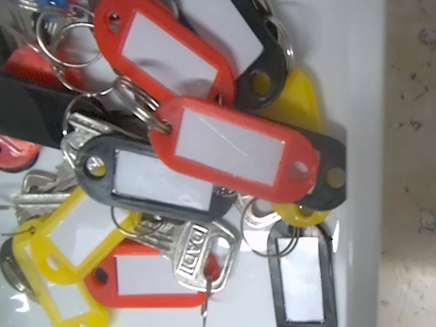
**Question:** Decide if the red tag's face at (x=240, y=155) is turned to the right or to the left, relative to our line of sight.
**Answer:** left

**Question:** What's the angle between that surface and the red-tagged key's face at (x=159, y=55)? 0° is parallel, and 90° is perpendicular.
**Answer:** 4°

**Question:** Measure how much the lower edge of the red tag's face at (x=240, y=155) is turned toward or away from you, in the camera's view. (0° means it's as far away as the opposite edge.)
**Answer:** away by 8°

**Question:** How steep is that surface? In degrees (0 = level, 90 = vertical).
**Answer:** 9°

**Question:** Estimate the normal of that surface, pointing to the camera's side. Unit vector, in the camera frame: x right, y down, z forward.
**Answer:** [-0.28, 0.16, -0.95]

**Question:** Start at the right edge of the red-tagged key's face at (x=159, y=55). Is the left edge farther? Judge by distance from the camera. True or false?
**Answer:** true

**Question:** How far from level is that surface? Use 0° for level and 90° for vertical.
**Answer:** 5°

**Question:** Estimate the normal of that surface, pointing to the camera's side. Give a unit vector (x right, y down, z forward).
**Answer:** [-0.34, 0.21, -0.92]

